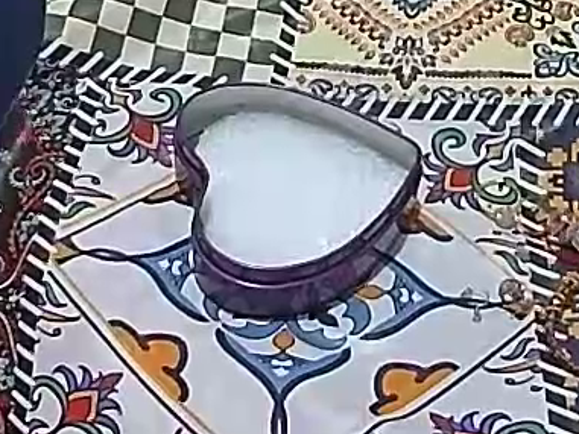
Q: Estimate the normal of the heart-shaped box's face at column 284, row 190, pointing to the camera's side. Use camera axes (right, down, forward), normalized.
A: [0.00, -0.61, -0.79]
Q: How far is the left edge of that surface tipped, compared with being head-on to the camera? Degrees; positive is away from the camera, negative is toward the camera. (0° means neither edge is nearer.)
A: 0
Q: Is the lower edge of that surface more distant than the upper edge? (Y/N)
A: N
